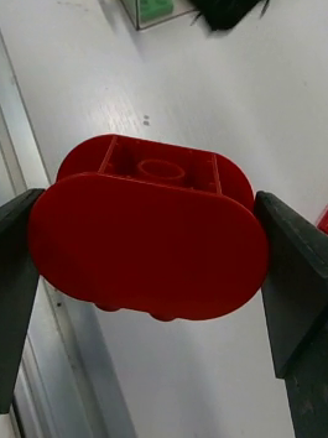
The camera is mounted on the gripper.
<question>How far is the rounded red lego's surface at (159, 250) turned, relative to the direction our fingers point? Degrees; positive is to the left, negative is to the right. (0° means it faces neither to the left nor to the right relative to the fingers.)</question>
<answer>4</answer>
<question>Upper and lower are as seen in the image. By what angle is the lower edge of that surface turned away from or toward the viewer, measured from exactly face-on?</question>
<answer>27° away</answer>
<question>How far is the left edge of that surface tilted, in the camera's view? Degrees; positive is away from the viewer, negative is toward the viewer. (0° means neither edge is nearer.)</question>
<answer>5</answer>
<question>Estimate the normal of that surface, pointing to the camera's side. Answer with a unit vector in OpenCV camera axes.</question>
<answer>(-0.07, 0.40, -0.92)</answer>
